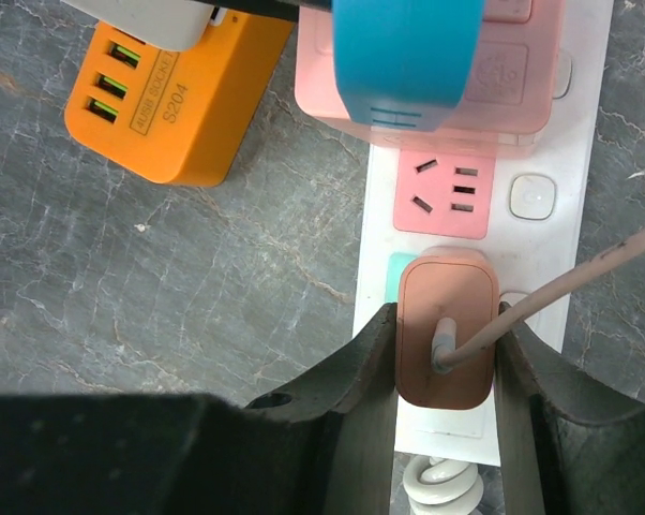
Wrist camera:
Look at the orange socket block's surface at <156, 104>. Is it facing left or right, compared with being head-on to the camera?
Left

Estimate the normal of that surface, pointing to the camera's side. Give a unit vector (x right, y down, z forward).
x=-0.33, y=0.13, z=-0.93

